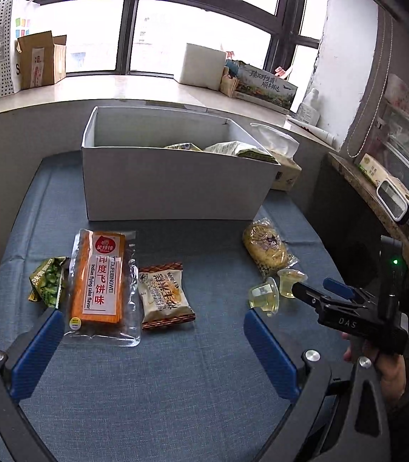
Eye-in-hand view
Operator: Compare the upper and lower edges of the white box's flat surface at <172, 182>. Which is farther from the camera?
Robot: The lower edge
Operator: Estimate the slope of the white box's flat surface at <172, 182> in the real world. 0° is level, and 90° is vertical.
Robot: 90°
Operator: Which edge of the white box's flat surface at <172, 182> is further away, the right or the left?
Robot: The right edge
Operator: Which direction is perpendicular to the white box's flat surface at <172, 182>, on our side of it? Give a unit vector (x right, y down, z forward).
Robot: x=0.29, y=0.73, z=-0.62
